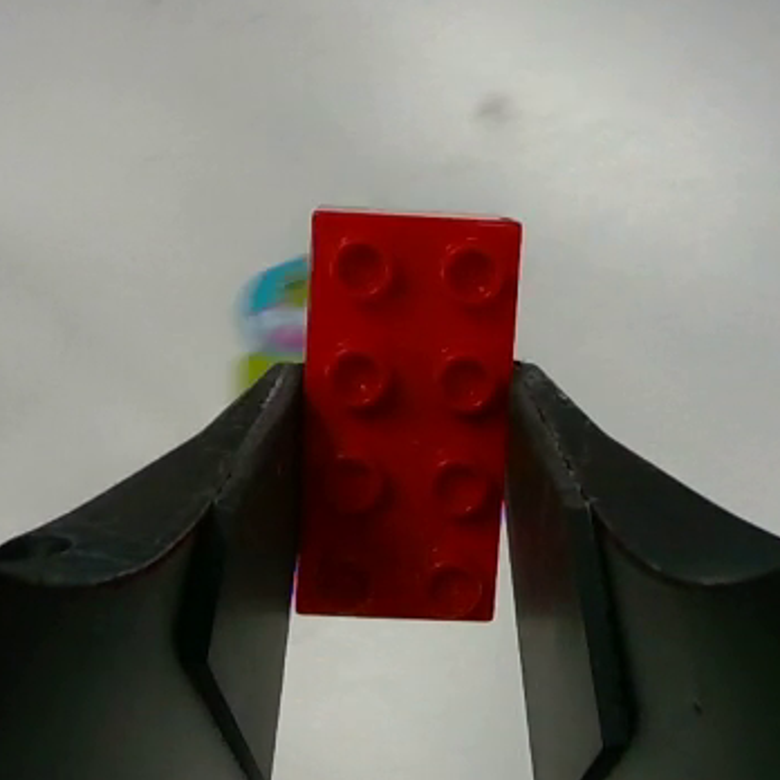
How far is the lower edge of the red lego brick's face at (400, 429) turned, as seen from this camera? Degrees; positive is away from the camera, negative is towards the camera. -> 13
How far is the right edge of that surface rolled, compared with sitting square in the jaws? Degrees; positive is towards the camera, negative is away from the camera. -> -2
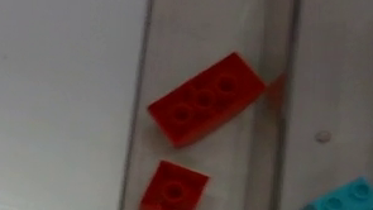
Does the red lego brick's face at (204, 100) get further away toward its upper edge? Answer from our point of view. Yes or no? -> yes
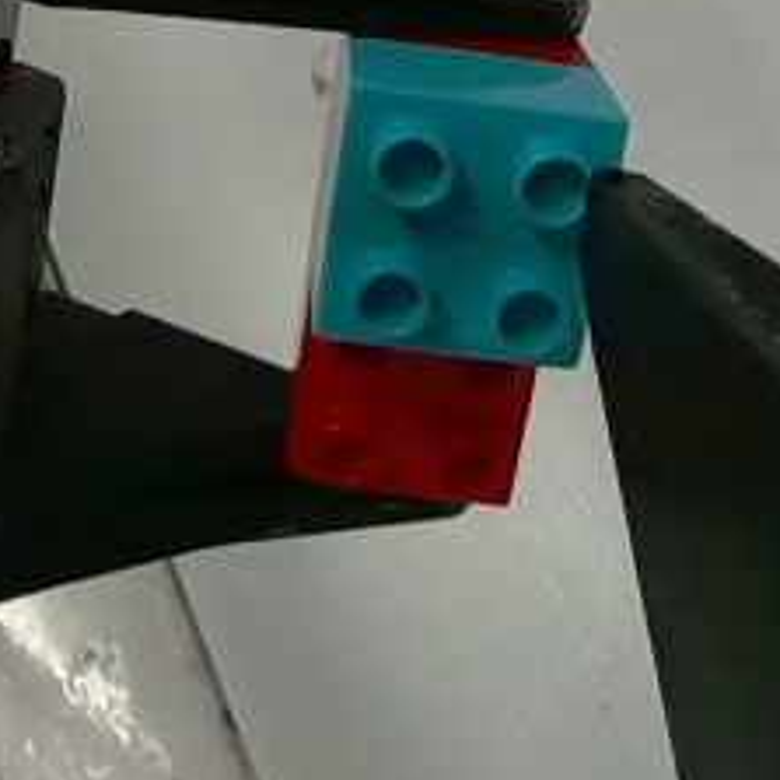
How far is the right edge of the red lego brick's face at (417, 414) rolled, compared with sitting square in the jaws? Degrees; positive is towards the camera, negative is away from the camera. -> 3
